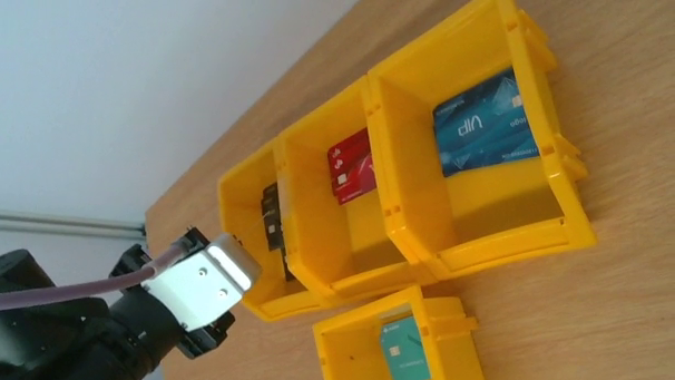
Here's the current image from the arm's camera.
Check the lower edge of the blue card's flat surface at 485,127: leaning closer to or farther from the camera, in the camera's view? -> Closer
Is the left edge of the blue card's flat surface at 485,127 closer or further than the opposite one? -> Further
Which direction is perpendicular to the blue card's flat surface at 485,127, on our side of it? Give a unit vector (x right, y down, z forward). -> (-0.67, -0.16, -0.73)
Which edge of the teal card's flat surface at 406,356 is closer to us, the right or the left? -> Right
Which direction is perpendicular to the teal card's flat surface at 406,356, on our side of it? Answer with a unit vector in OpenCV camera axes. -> (-0.69, -0.13, -0.72)
